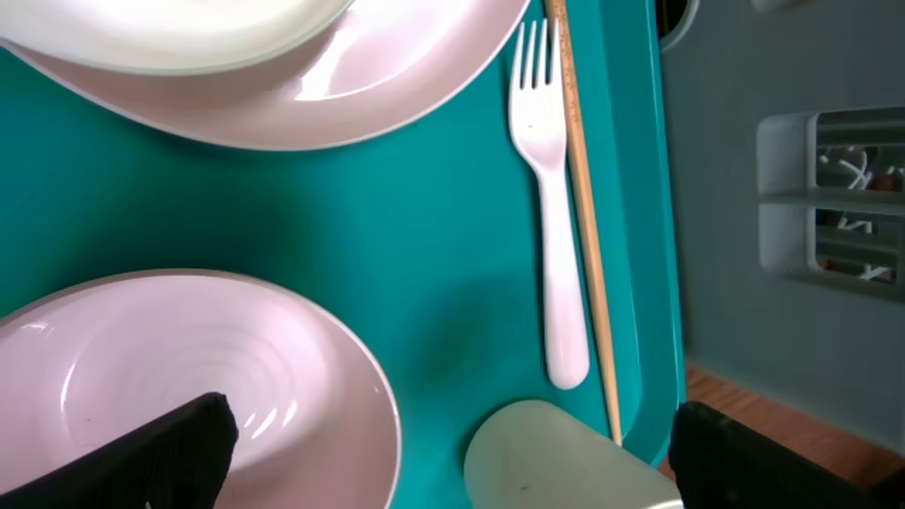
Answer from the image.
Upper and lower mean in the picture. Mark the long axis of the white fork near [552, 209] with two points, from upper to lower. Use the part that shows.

[527, 22] and [575, 387]

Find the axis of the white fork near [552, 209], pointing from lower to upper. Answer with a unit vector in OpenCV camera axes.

[-0.18, -0.95, -0.26]

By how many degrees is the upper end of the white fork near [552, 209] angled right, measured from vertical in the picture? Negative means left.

-7

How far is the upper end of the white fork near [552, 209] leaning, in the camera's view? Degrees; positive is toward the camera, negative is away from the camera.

13

